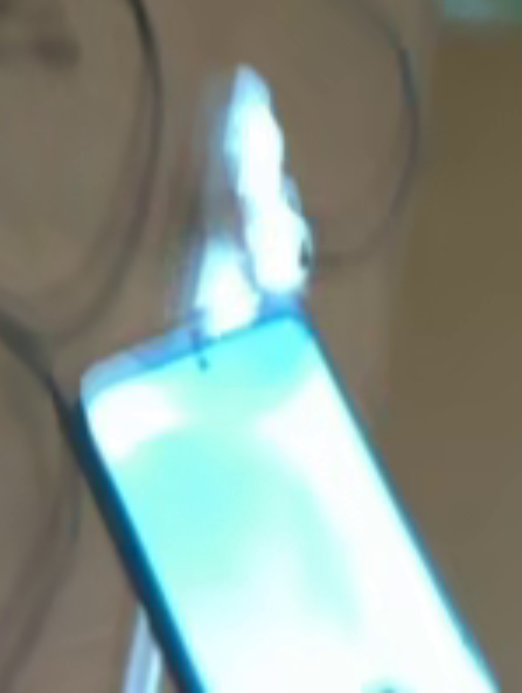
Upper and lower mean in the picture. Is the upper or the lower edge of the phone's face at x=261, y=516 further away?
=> upper
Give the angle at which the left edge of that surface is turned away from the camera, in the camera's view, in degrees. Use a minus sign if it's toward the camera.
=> -32
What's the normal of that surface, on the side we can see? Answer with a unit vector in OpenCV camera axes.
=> [0.52, -0.33, -0.79]
